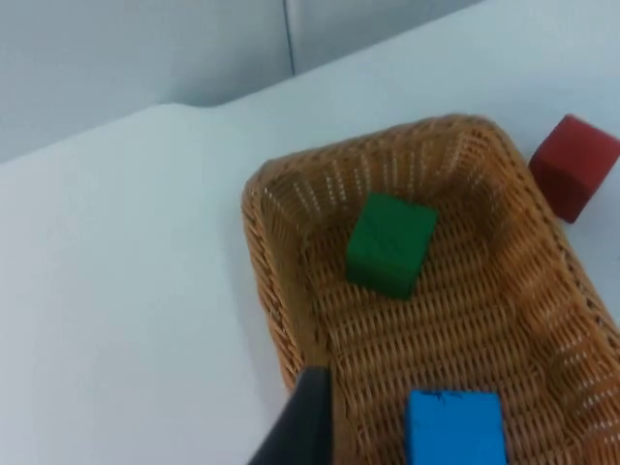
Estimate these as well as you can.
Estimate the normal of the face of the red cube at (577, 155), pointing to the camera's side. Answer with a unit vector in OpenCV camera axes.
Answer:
x=-0.08, y=-0.47, z=-0.88
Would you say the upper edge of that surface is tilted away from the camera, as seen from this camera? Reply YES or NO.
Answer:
YES
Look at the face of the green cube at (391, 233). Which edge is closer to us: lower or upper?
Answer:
Lower
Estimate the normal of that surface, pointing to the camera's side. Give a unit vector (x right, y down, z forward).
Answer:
x=-0.08, y=-0.48, z=-0.87
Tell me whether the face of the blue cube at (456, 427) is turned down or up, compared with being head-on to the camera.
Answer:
Up
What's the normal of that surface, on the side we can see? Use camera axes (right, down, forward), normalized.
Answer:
x=-0.06, y=-0.50, z=-0.86
